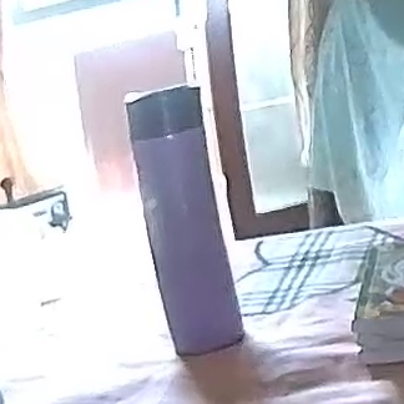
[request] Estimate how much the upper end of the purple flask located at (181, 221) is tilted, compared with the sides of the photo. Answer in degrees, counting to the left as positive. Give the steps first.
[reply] Ends: upper (159, 88); lower (214, 353)
Result: 12
